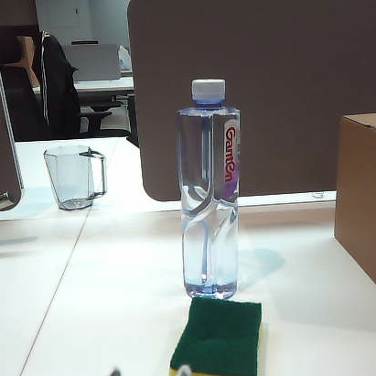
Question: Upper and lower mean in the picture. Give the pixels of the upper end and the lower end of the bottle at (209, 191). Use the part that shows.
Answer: (204, 79) and (213, 298)

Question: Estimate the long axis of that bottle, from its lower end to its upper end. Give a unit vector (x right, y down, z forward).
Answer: x=-0.06, y=-0.95, z=-0.32

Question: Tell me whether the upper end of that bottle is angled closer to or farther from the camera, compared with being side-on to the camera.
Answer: closer

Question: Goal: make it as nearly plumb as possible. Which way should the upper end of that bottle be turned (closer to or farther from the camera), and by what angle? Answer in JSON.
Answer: {"turn": "farther", "degrees": 1}

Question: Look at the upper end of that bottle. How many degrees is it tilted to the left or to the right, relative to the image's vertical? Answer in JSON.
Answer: {"direction": "left", "degrees": 2}

